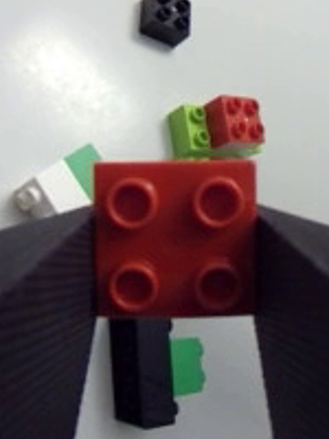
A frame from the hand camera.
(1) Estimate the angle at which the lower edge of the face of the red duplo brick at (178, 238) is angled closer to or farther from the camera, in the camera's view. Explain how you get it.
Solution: Normal (right, down, forward): x=-0.03, y=0.08, z=-1.00
Result: 7 degrees farther
